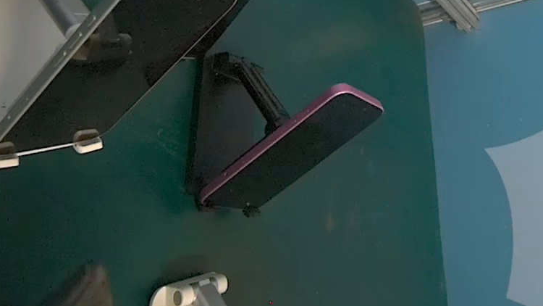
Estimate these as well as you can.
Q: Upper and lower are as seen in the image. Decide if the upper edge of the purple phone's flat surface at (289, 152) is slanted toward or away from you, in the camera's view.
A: toward
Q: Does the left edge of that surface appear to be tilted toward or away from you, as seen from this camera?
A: toward
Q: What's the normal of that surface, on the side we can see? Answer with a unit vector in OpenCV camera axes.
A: x=0.27, y=0.85, z=-0.45
